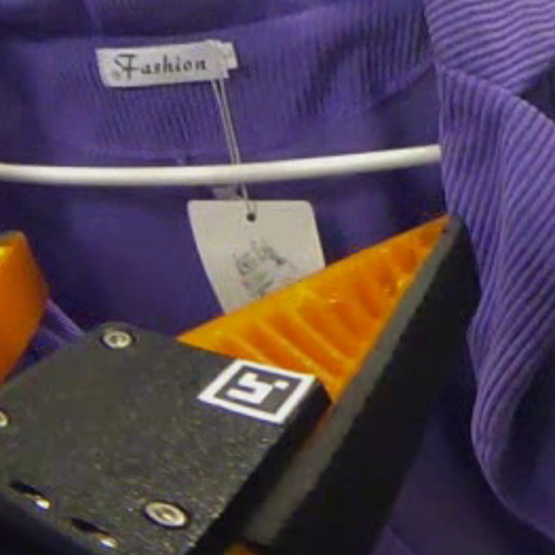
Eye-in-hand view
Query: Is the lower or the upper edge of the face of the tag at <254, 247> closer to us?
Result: the upper edge
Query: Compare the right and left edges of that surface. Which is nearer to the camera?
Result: the right edge
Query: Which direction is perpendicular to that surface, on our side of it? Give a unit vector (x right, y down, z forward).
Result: (-0.22, 0.38, -0.90)
